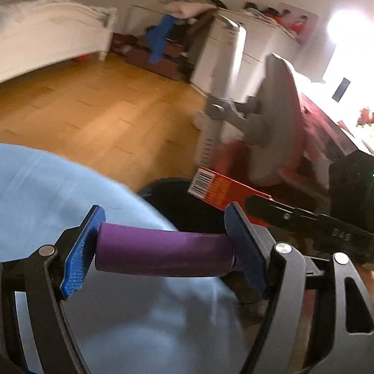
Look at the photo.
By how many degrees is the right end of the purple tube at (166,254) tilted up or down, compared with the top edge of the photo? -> down by 5 deg
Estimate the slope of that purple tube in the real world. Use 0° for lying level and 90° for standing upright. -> 8 deg
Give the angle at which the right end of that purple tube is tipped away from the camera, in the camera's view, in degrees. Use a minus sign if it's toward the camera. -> 9
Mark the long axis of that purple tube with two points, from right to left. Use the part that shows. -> (237,256) and (96,245)
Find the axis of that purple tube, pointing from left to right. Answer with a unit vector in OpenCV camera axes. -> (0.97, 0.12, 0.19)
